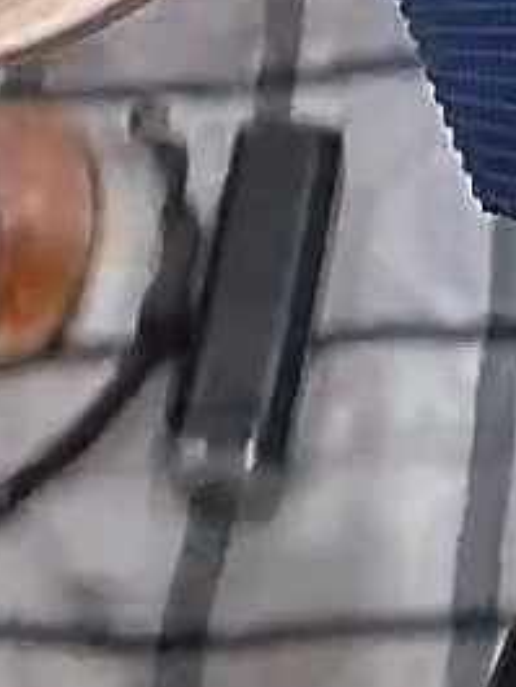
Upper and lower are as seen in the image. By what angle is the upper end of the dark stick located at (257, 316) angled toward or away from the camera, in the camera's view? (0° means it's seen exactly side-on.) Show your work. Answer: Ends: upper (289, 118); lower (218, 510)
Axis, lower to upper (right, down, forward): (0.13, -0.96, 0.26)
Result: away by 16°
